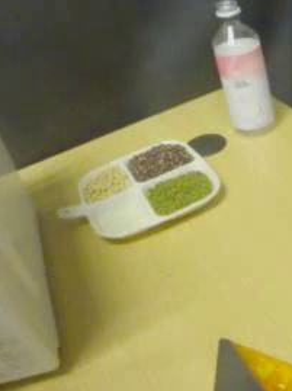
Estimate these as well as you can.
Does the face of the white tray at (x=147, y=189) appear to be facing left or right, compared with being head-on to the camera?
Left

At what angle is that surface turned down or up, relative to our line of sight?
Up by 50°

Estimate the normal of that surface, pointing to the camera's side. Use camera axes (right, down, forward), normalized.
(-0.29, -0.72, -0.63)

